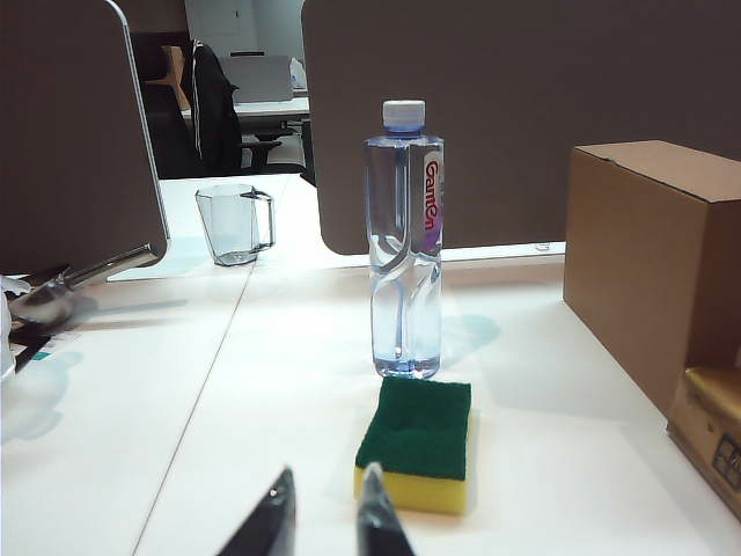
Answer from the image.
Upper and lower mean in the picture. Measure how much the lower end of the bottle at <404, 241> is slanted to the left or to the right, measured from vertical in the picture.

2° to the right

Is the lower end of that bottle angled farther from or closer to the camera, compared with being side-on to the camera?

farther from the camera

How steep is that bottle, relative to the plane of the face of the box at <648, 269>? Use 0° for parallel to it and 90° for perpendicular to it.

1°

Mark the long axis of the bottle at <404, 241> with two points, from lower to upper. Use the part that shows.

<409, 377> and <399, 100>

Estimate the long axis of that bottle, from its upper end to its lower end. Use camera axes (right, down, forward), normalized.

(0.06, 0.92, 0.39)

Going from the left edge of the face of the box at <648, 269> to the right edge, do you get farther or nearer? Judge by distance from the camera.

nearer

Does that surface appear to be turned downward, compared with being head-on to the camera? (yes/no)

yes

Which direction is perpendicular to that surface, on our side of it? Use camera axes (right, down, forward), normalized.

(-1.00, 0.08, 0.02)

